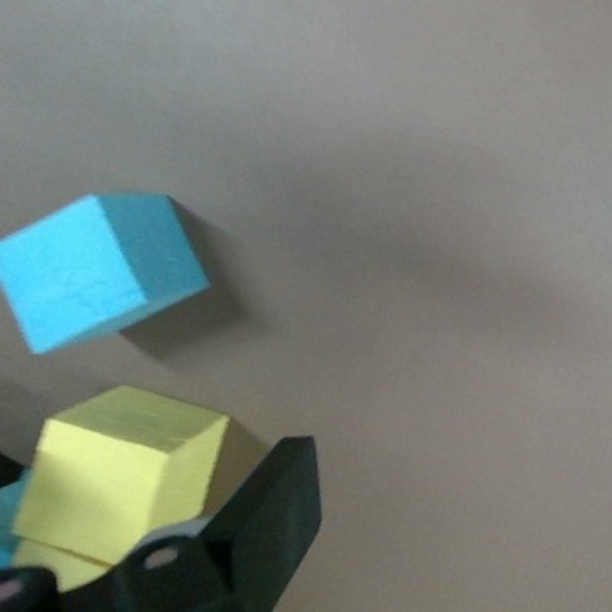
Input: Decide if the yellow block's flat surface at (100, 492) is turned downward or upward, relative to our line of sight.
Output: downward
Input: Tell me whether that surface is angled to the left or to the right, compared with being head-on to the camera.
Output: to the left
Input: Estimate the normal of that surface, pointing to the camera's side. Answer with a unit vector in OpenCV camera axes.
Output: x=-0.35, y=0.12, z=-0.93
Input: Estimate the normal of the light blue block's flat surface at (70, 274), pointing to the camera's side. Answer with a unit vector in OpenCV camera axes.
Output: x=-0.36, y=0.15, z=-0.92
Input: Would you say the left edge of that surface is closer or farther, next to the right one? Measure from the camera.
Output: farther
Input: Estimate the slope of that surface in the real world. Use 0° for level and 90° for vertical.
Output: 0°
